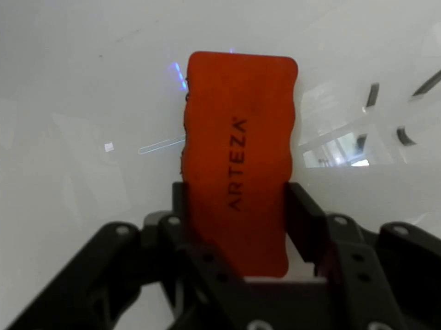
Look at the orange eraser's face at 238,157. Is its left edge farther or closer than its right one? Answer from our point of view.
Closer.
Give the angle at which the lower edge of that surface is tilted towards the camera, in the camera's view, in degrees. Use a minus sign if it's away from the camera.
6
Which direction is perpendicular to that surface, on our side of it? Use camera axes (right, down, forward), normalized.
(0.16, -0.09, -0.98)
